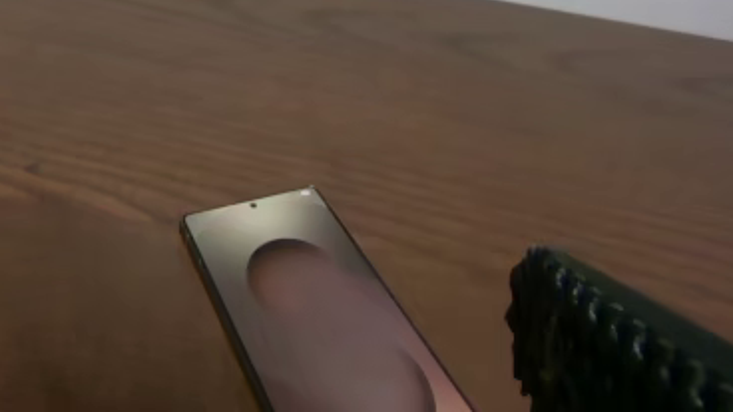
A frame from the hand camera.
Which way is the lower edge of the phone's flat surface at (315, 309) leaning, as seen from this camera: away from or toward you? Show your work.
Normal (right, down, forward): (0.25, -0.69, -0.68)
Result: Toward
